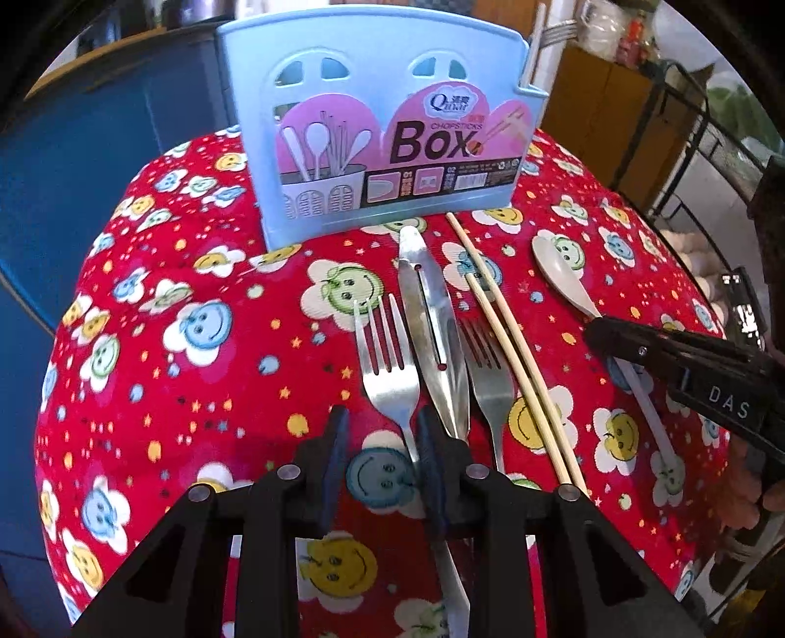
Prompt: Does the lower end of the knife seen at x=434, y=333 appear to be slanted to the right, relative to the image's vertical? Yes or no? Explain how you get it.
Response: Ends: lower x=461, y=441; upper x=404, y=226
Result: Yes

